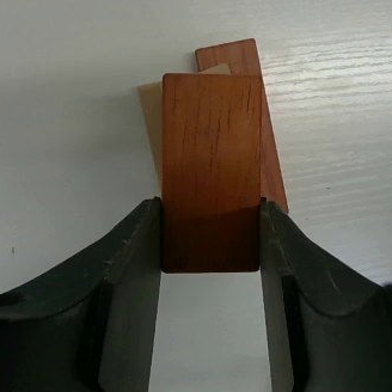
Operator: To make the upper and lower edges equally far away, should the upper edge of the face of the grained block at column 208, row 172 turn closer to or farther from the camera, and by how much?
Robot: turn it farther from the camera by 5°
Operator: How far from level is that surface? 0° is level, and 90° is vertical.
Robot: 4°
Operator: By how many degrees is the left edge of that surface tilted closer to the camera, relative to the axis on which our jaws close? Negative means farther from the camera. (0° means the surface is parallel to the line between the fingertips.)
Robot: 3
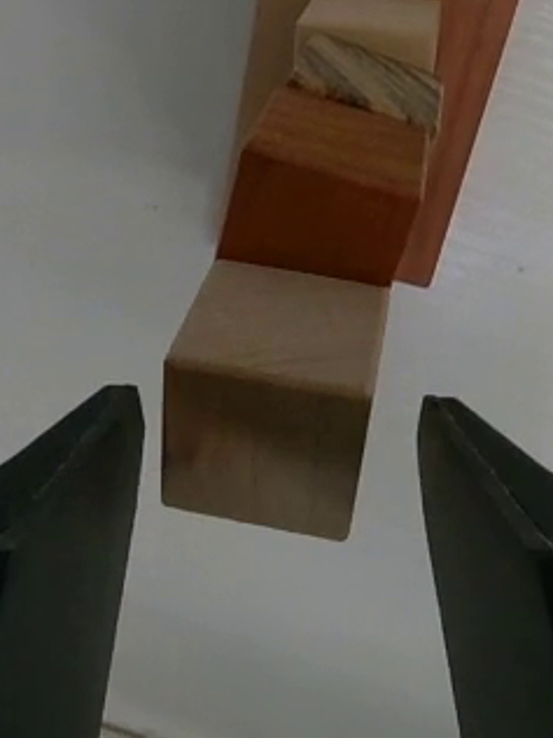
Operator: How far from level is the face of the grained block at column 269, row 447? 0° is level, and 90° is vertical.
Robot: 4°
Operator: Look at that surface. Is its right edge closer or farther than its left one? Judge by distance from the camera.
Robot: closer
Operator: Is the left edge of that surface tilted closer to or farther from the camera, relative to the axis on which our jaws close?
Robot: farther
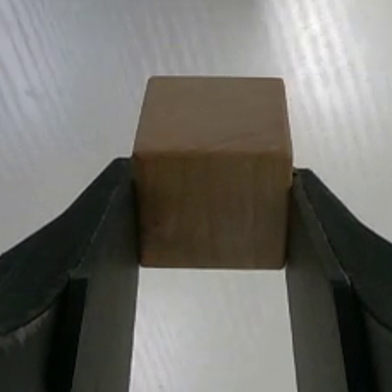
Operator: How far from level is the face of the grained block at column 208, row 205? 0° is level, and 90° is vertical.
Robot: 3°
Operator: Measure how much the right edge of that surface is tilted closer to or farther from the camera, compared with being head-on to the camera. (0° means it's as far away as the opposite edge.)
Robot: closer by 2°
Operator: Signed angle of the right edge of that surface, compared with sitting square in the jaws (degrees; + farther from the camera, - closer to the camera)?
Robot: -1
